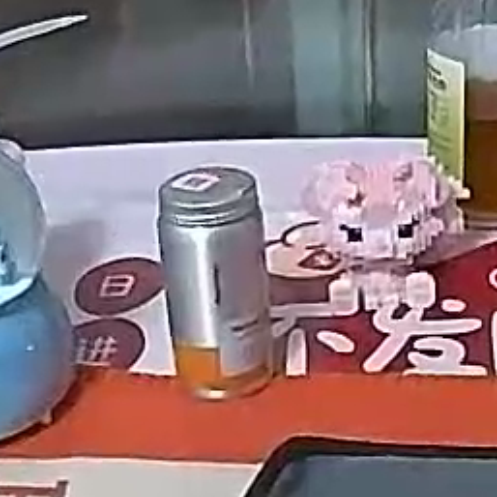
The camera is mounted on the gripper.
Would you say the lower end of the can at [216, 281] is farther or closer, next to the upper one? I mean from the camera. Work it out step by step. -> Ends: lower [223, 397]; upper [210, 166]
Axis, upper to lower (right, down, forward): (0.05, 0.93, 0.37)
Result: Farther
